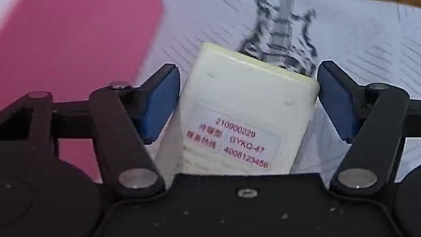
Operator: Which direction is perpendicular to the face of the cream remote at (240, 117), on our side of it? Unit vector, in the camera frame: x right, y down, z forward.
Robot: x=-0.21, y=0.01, z=-0.98
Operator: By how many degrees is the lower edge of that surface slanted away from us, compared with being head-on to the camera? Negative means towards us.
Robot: 0
